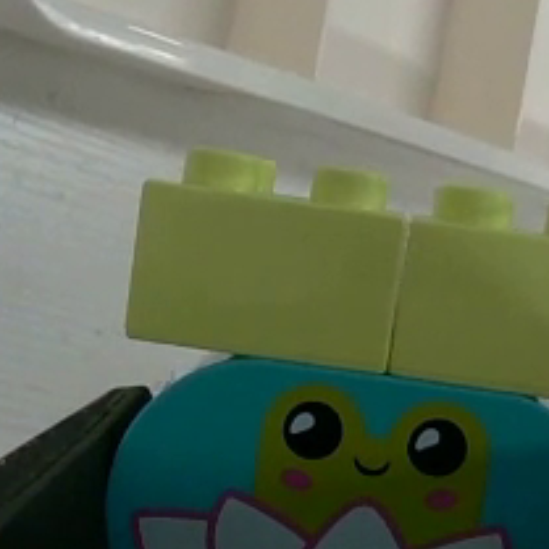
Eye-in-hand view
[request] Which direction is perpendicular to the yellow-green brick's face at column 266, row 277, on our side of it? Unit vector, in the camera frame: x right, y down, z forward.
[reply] (-0.15, 0.05, -0.99)
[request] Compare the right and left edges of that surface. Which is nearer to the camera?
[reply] Right
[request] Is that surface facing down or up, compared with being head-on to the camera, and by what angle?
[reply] 3° down
